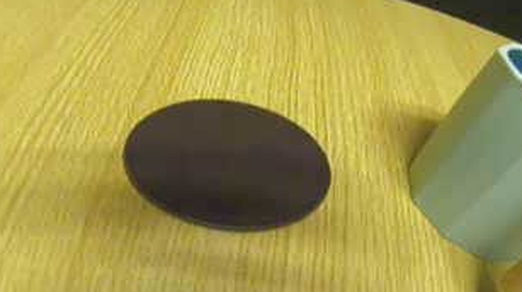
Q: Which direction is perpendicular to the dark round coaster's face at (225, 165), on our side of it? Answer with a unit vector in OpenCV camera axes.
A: [0.21, -0.72, -0.66]
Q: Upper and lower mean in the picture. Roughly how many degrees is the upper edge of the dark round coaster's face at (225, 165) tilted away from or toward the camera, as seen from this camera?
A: Away by 45 degrees.
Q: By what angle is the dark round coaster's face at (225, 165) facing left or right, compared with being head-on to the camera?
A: Right by 12 degrees.
